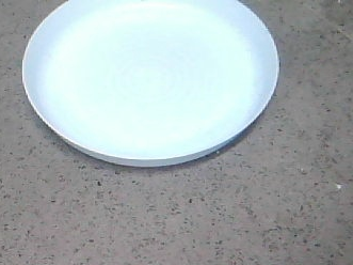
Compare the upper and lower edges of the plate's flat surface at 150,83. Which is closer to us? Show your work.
Normal (right, down, forward): x=0.03, y=-0.65, z=-0.76
Result: the lower edge

